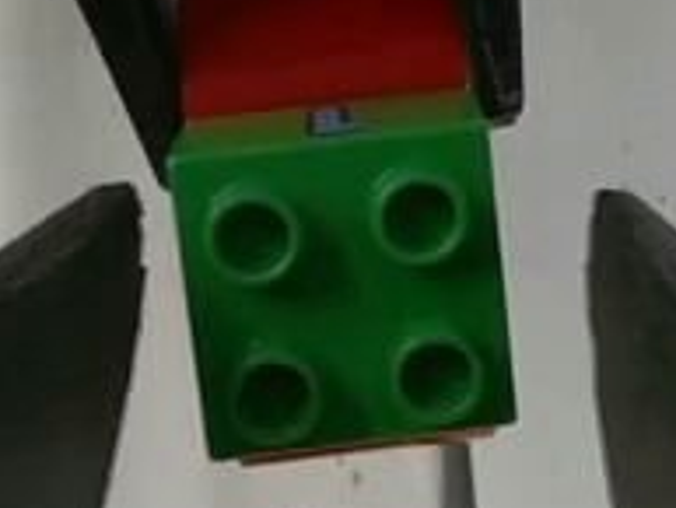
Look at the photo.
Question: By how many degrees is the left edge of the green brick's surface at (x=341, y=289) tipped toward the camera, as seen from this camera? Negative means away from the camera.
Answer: -3

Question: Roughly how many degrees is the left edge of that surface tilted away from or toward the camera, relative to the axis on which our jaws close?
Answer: 1° toward

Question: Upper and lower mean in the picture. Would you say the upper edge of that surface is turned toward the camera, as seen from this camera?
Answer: yes

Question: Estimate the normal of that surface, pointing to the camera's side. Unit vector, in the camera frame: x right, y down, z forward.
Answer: (-0.04, 0.28, -0.96)

